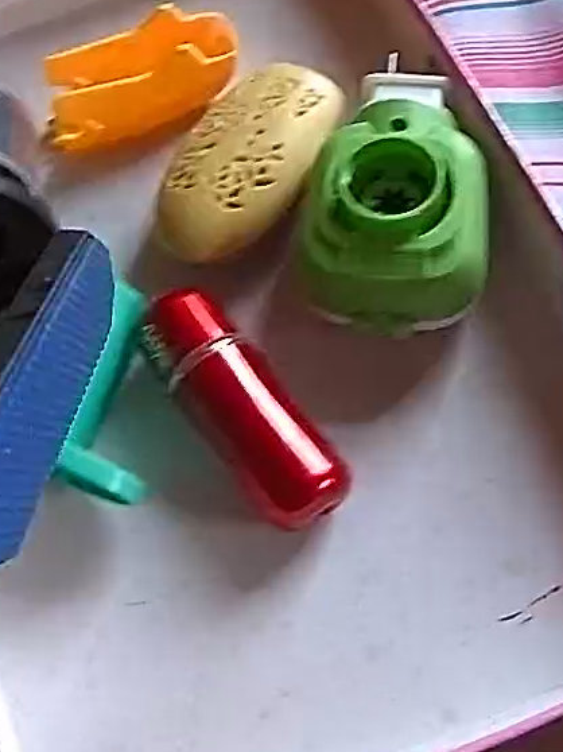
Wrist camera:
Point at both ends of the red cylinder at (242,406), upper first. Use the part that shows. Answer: (164,293) and (325,515)
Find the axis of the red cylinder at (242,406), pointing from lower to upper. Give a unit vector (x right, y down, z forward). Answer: (-0.56, -0.77, 0.29)
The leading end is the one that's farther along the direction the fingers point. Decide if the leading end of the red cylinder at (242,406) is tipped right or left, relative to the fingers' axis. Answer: left
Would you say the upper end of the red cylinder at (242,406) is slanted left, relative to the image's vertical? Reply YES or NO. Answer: YES
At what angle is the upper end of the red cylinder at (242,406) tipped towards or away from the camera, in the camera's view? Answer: 17 degrees away
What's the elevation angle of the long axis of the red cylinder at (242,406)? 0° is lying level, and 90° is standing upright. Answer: 4 degrees
